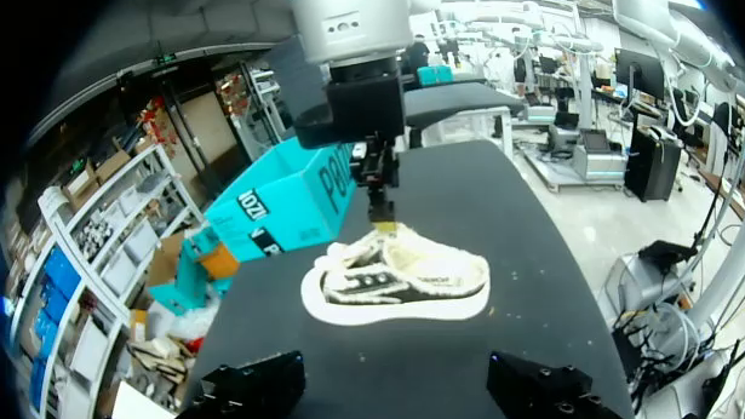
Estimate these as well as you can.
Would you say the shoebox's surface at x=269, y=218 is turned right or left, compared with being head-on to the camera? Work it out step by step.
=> Normal (right, down, forward): [-0.10, 0.54, -0.84]
Result: Left
